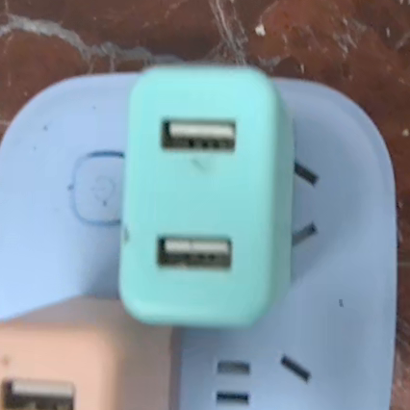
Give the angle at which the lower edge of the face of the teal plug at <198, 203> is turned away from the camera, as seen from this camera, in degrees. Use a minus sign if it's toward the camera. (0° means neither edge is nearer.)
-2
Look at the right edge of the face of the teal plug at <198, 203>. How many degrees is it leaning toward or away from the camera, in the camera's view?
toward the camera by 12°
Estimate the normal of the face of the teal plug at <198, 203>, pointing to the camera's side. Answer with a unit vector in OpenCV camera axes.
[-0.20, -0.03, -0.98]
